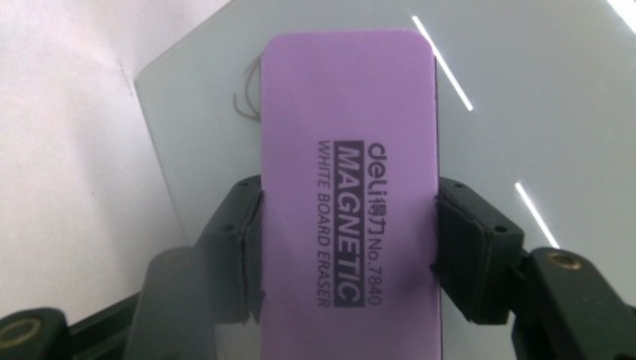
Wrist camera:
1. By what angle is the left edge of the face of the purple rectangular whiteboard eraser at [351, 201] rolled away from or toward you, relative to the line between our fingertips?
away by 3°
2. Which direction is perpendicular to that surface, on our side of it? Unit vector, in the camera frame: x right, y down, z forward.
[-0.05, -0.05, -1.00]
